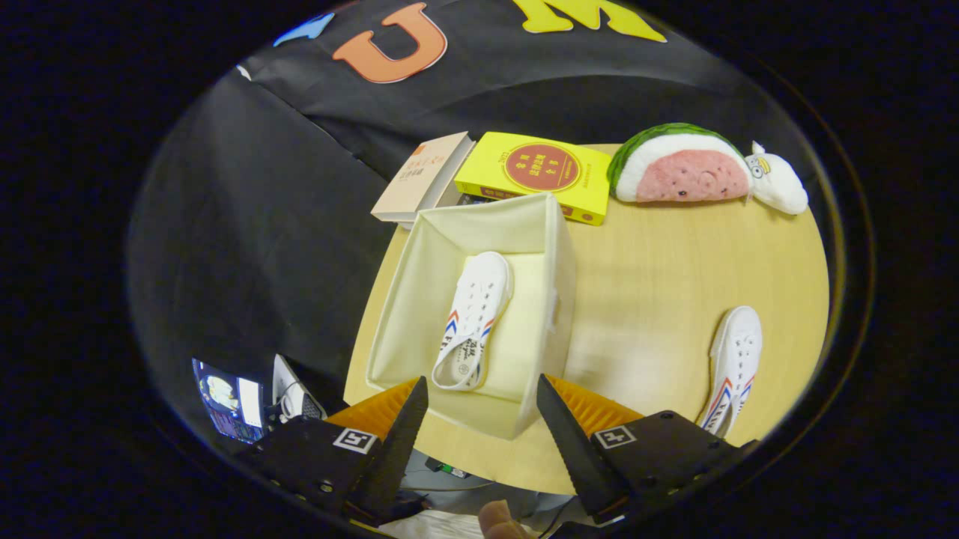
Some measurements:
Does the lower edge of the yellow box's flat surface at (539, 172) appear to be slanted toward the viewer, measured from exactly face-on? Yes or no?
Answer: yes
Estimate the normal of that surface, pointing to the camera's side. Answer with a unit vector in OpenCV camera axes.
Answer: x=-0.16, y=-0.29, z=-0.94
